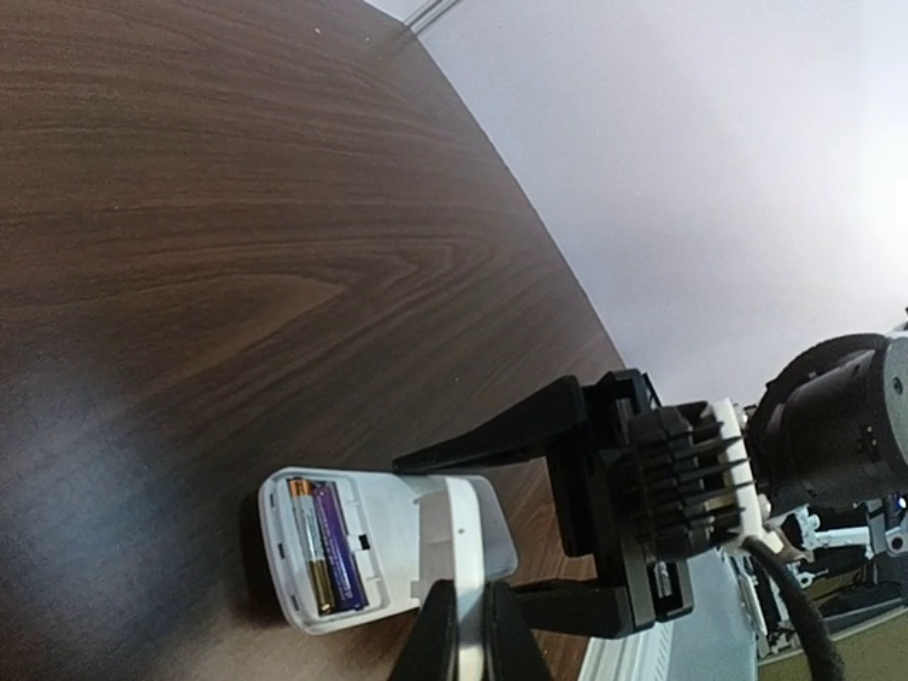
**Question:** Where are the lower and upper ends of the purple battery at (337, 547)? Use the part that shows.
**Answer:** (353, 611) and (323, 483)

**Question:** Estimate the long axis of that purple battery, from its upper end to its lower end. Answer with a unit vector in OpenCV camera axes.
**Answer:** x=0.27, y=0.84, z=-0.47

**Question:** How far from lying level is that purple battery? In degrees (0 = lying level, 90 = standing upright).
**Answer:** 3 deg

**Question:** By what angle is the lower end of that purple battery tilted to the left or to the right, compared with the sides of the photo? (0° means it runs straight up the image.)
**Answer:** 13 deg to the right

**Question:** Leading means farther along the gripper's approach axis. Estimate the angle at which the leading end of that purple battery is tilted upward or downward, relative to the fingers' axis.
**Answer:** 39 deg upward

